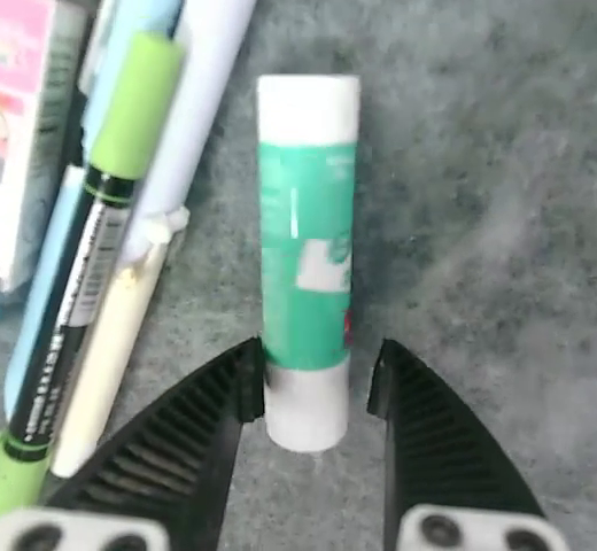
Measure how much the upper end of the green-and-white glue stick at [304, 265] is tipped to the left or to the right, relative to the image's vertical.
left by 1°
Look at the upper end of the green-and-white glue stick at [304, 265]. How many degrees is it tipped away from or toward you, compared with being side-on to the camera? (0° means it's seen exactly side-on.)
toward by 21°
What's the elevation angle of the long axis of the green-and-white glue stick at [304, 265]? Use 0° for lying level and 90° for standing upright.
0°
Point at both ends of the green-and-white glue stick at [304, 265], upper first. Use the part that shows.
[302, 75] and [307, 451]
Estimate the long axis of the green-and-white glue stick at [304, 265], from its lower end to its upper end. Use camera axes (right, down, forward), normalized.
x=-0.02, y=-0.94, z=-0.33
